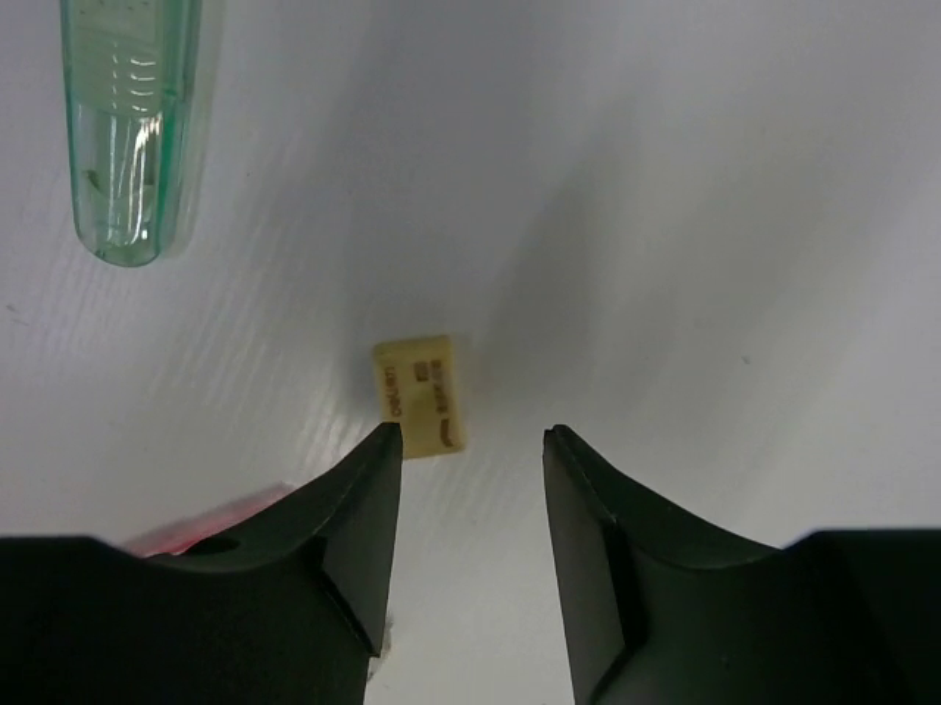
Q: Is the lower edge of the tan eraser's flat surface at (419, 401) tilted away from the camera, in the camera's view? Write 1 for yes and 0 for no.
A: 1
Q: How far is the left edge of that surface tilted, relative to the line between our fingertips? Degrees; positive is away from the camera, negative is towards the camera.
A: -7
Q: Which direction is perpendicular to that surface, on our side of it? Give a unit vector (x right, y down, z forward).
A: (0.12, 0.23, -0.97)
